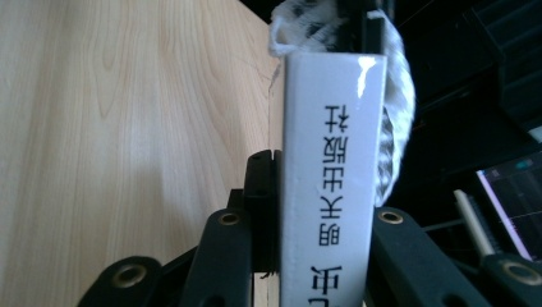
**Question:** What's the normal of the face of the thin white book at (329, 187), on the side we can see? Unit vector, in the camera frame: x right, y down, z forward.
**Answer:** [0.05, 0.22, -0.97]

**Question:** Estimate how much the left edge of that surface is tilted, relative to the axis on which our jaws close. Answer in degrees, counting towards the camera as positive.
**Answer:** 2

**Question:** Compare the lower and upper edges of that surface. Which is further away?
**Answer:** The lower edge

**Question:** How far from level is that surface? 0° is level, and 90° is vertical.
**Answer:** 62 degrees

